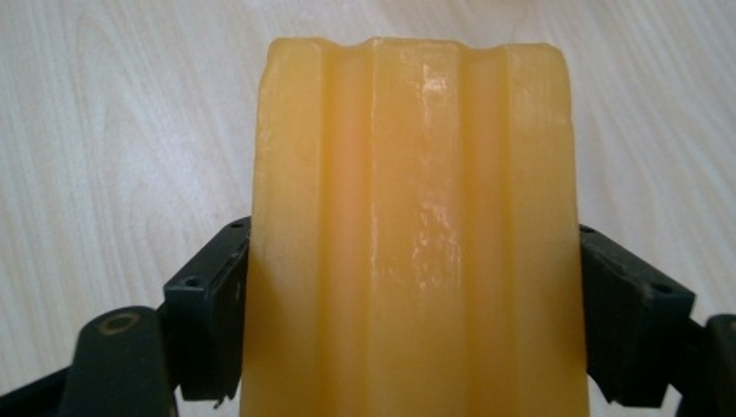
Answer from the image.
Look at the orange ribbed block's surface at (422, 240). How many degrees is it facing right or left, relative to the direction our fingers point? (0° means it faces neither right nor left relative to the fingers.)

0°

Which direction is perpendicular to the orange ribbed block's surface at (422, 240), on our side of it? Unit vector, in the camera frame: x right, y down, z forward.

(0.00, -0.15, -0.99)

